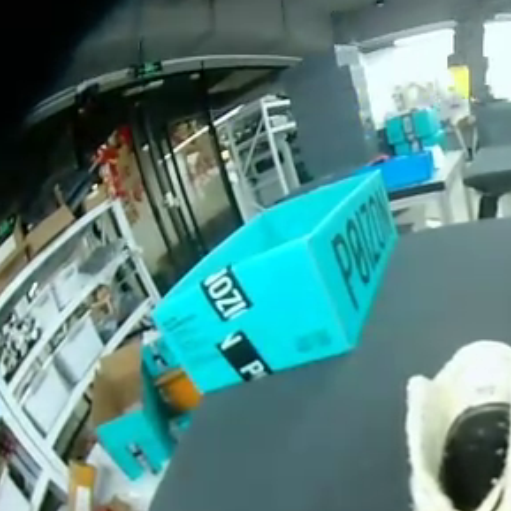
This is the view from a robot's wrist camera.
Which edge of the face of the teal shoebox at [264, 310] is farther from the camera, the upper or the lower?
The lower edge.
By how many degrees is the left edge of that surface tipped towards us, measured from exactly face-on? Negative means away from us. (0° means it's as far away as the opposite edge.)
-26
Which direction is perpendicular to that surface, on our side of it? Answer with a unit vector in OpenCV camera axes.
x=-0.41, y=0.38, z=-0.83
